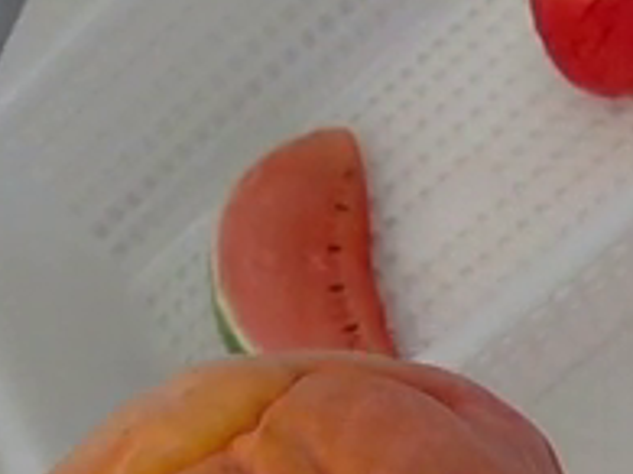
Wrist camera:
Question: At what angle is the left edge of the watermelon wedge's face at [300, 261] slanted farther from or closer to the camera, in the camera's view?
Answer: Closer to the camera by 7 degrees.

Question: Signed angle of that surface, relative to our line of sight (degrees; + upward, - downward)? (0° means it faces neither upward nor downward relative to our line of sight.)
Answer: 38

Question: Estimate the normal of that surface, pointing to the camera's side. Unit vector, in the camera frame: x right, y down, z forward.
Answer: x=0.11, y=-0.63, z=-0.77

